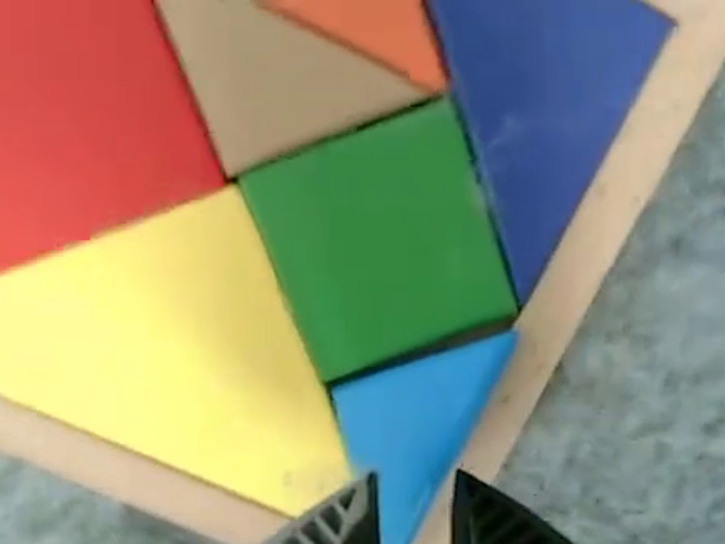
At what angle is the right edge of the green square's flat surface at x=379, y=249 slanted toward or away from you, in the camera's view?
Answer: 4 degrees toward
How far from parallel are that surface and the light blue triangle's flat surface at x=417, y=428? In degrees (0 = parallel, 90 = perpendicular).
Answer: 2 degrees
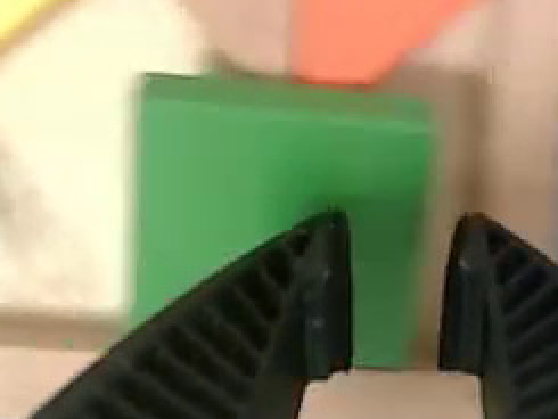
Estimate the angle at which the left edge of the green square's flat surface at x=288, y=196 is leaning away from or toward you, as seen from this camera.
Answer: 1 degree toward
